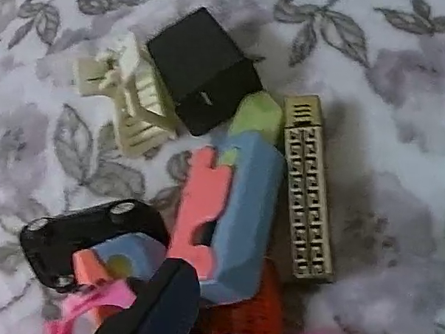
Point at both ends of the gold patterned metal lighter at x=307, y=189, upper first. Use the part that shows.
x=300, y=95 and x=315, y=282
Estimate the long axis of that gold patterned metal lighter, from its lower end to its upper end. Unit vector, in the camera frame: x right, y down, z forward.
[0.01, -0.92, 0.39]
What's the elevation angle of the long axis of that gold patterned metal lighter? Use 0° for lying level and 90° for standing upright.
1°
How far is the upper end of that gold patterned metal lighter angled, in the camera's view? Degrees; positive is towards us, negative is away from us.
-21
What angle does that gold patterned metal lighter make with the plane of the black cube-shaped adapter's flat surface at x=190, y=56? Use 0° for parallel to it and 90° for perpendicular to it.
3°
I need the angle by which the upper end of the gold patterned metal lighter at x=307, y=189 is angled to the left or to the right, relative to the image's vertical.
left by 5°
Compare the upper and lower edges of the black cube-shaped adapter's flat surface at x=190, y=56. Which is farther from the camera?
upper
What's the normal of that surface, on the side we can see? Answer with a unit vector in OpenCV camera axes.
[-0.34, -0.42, -0.84]
